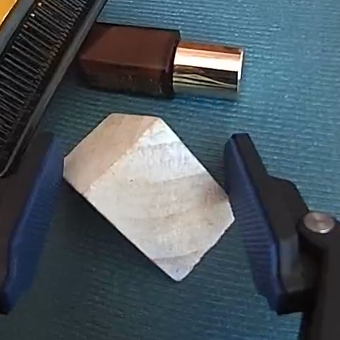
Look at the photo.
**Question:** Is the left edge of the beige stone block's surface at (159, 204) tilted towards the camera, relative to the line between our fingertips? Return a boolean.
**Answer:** true

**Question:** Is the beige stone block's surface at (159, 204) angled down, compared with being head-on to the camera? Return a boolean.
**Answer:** true

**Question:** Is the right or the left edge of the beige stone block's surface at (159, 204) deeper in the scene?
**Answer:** right

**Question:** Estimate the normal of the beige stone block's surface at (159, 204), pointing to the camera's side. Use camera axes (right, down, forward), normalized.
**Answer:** x=0.41, y=0.12, z=-0.90

